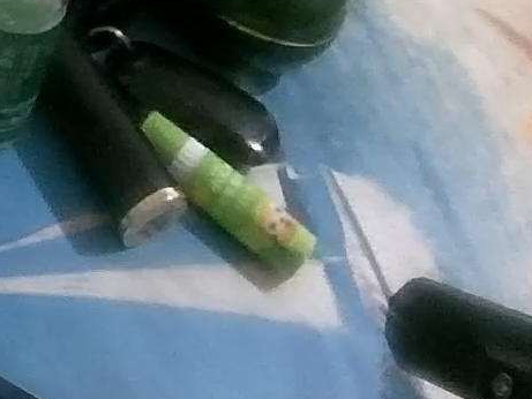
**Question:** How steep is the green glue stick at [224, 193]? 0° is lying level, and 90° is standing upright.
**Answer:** 1 deg.

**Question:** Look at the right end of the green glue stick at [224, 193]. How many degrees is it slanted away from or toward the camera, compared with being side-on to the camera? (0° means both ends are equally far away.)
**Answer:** 1 deg away from the camera.

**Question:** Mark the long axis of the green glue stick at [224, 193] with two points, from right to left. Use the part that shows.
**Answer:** [305, 266] and [141, 122]

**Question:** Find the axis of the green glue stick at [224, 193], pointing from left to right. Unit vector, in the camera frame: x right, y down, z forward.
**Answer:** x=0.78, y=0.63, z=0.07

